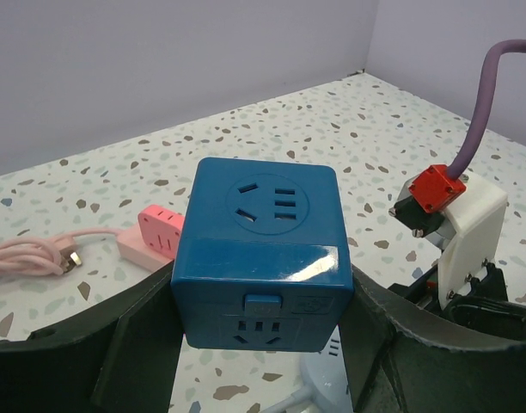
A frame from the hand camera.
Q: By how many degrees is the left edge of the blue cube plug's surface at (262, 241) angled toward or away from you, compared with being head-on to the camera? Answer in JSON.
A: {"direction": "toward", "degrees": 3}
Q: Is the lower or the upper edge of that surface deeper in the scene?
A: Upper.
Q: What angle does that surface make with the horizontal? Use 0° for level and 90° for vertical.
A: 6°.
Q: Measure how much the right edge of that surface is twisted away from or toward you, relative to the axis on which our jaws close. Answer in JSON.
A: {"direction": "away", "degrees": 4}
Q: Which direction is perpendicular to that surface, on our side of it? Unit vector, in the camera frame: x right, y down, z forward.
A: x=0.05, y=-0.66, z=-0.75
